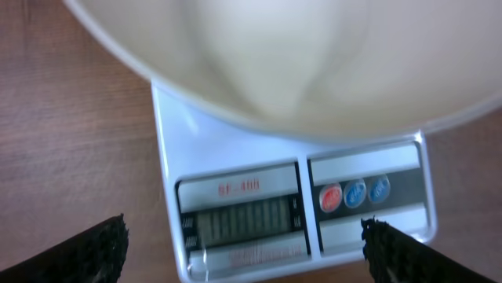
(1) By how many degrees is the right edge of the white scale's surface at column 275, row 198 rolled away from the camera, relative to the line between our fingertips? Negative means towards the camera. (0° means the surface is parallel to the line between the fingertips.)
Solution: 4
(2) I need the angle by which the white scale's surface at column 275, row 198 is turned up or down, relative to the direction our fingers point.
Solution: Up by 27 degrees.
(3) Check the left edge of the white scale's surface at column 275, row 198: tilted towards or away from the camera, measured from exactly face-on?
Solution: Towards the camera.
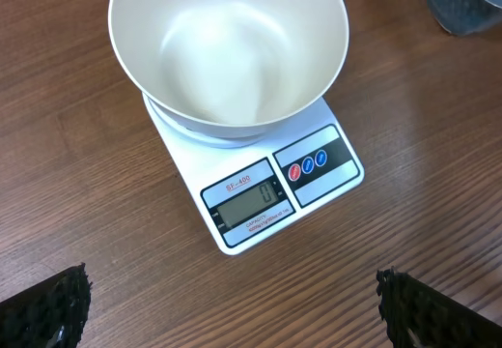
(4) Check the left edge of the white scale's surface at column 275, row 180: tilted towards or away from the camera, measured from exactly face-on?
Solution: Towards the camera.
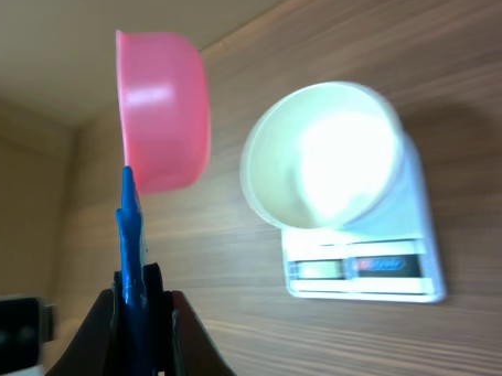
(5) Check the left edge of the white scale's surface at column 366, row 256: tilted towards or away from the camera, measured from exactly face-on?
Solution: Away from the camera.
